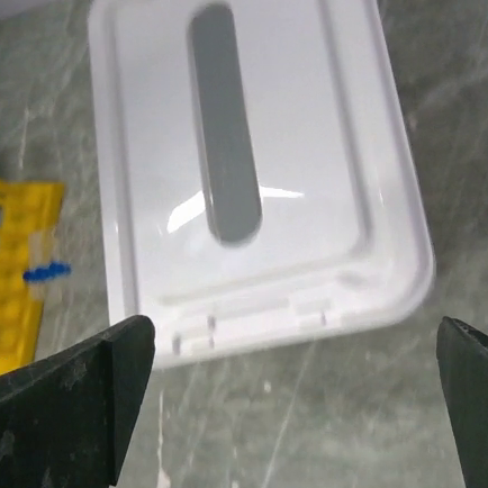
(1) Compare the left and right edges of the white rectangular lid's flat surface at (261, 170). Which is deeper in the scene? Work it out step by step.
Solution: Normal (right, down, forward): x=-0.49, y=-0.16, z=-0.85
Result: Left.
